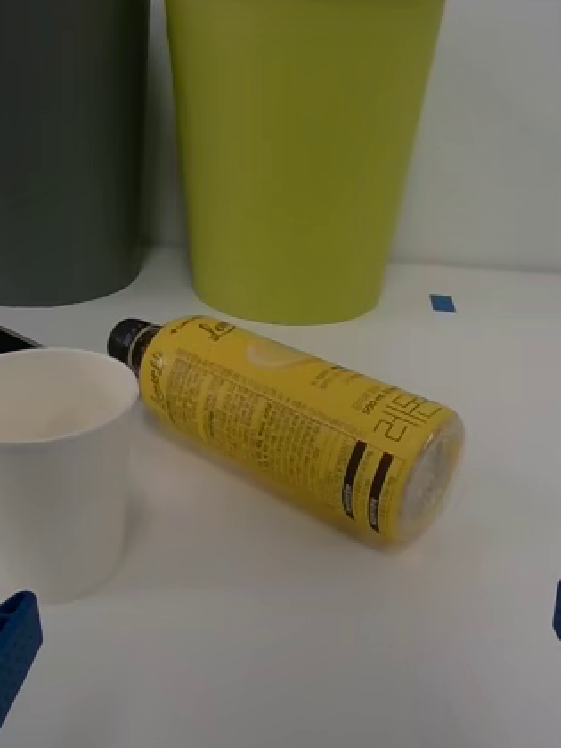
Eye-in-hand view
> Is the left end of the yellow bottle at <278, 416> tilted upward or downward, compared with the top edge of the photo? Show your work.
Ends: left <111, 333>; right <444, 498>
Result: up
